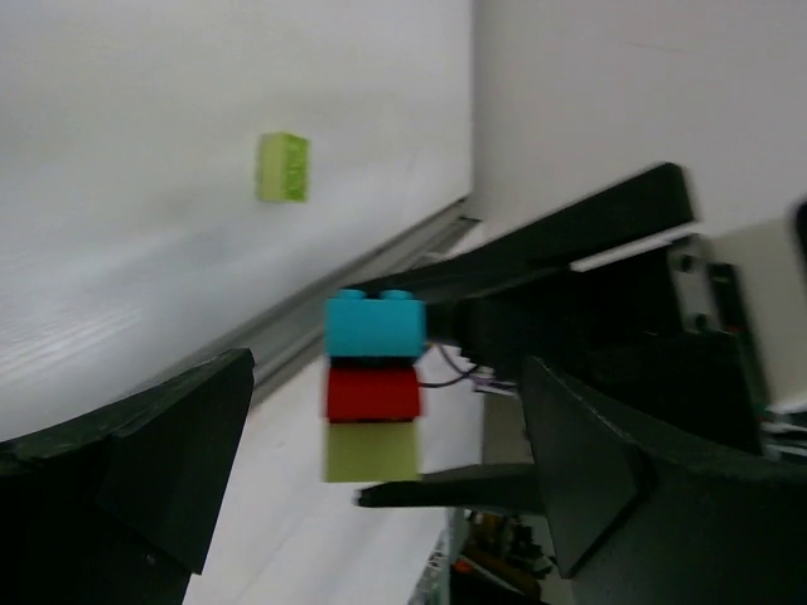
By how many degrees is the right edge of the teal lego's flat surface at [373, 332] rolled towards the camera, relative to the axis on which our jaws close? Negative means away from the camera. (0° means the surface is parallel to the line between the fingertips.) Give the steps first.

Normal (right, down, forward): [0.01, -0.16, -0.99]
Line between the fingertips: [1.00, 0.01, -0.01]
Result: -1

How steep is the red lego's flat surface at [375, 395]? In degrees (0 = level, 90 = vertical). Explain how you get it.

Normal (right, down, forward): [0.06, -0.37, -0.93]
Up: [0.90, 0.12, -0.41]
Result: 67 degrees

